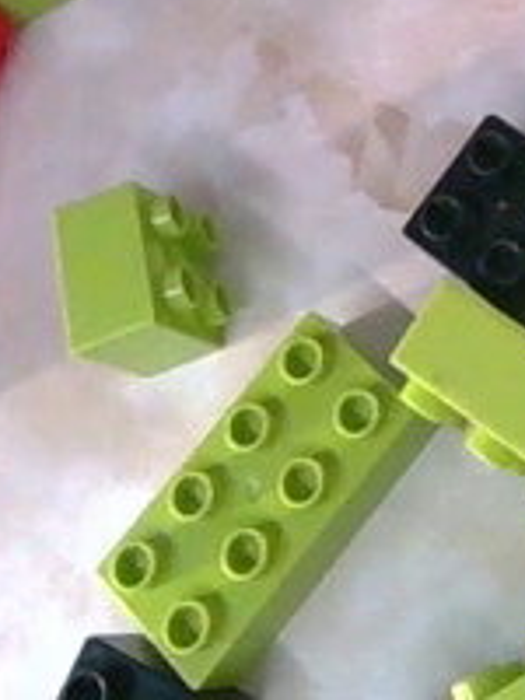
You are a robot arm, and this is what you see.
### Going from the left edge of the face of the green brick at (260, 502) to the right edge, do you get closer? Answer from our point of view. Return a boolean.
True

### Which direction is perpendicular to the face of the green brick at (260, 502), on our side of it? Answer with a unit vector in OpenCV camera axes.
[-0.38, -0.18, -0.91]

